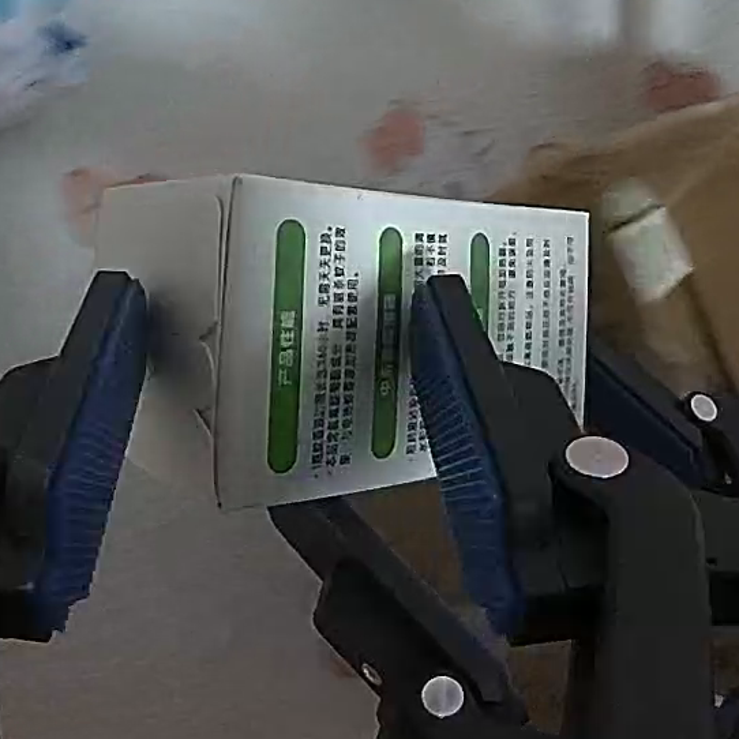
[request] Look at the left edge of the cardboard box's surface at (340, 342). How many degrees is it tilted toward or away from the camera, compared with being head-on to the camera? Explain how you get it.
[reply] Normal (right, down, forward): [0.61, 0.13, -0.78]
Result: 36° toward the camera
